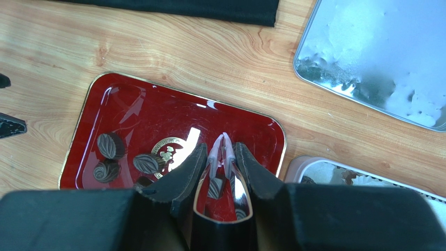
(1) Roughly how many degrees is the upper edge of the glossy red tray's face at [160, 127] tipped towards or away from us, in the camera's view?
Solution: Away by 4°
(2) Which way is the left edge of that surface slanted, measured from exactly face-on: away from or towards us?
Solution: Away
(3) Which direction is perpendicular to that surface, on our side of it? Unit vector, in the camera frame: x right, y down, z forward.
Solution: (-0.09, -0.08, -0.99)
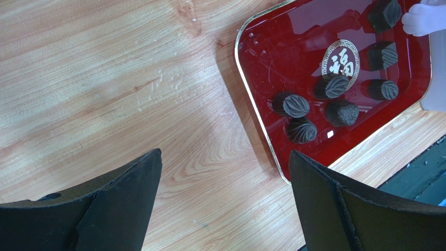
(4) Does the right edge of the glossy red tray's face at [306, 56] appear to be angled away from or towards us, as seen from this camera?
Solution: Away
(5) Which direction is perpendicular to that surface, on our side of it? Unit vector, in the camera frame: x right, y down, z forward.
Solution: (0.36, 0.18, -0.92)
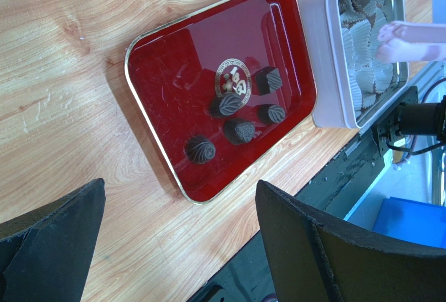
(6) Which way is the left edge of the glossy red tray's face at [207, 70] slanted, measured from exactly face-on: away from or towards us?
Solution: Towards
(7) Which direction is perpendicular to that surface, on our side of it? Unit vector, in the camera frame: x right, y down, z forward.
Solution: (0.66, 0.09, -0.74)
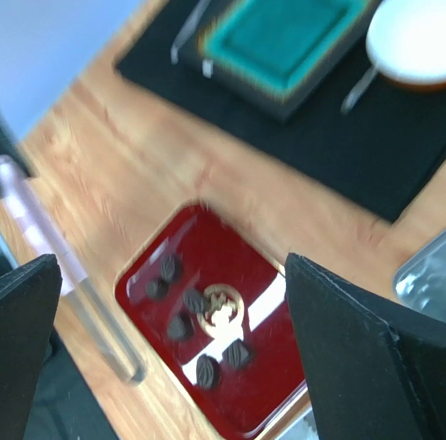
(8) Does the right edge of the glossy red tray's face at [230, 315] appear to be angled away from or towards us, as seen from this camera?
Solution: Towards
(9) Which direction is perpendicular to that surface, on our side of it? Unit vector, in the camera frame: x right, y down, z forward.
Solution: (-0.30, -0.31, -0.90)
